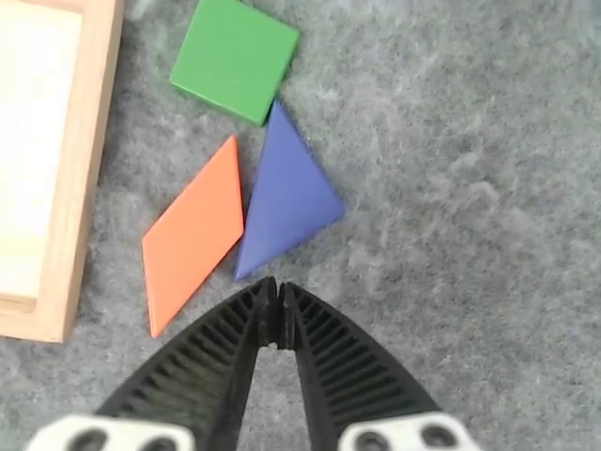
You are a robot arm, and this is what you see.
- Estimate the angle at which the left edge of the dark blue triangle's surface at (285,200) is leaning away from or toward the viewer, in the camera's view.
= Toward by 2 degrees.
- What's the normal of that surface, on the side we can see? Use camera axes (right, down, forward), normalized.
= (0.06, 0.03, -1.00)
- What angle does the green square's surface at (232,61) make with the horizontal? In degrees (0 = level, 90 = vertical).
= 2 degrees.
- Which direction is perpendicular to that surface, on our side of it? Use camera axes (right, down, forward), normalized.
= (0.09, 0.10, -0.99)
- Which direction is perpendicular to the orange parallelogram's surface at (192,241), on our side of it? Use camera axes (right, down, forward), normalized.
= (0.04, 0.03, -1.00)
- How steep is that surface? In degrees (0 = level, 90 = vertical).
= 5 degrees.
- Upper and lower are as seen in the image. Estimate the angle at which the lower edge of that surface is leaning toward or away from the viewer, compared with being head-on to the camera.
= Away by 4 degrees.
